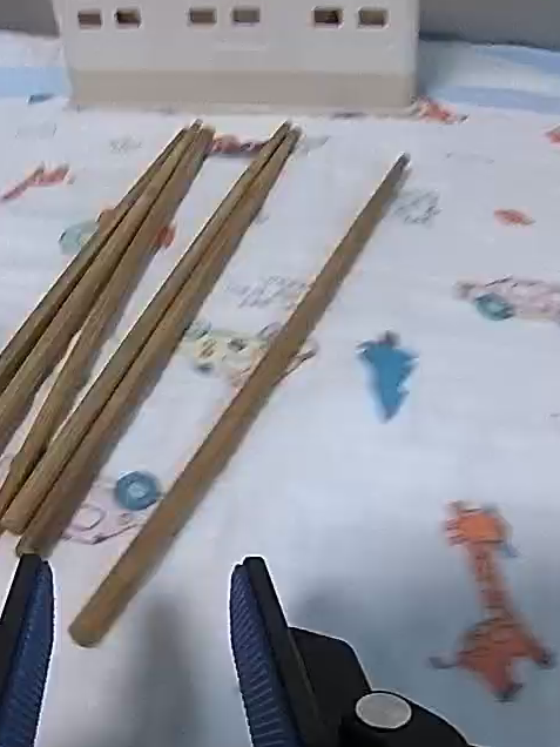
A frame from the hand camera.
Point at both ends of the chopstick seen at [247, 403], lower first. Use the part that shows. [78, 643] and [406, 157]
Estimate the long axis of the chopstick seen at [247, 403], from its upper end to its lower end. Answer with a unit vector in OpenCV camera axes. x=-0.42, y=0.64, z=-0.64
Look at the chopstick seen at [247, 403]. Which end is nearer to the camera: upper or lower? lower
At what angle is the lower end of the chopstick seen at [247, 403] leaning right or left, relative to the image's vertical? 34 deg left
